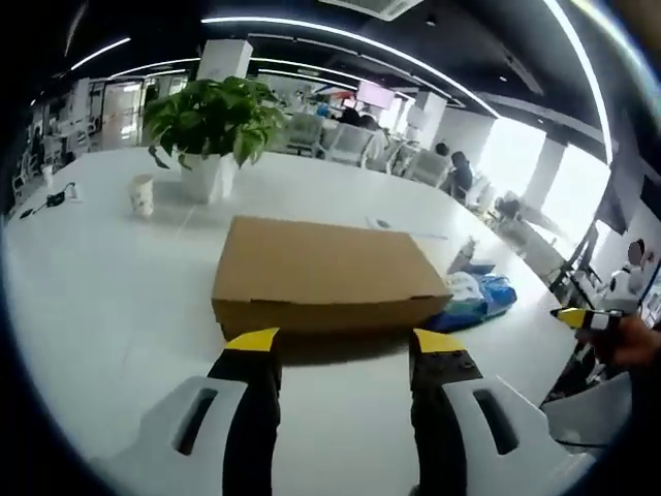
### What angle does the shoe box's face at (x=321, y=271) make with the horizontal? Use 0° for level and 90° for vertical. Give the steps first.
Normal (right, down, forward): [0.22, -0.77, -0.59]
Up: [0.23, -0.79, -0.57]
Result: 2°.

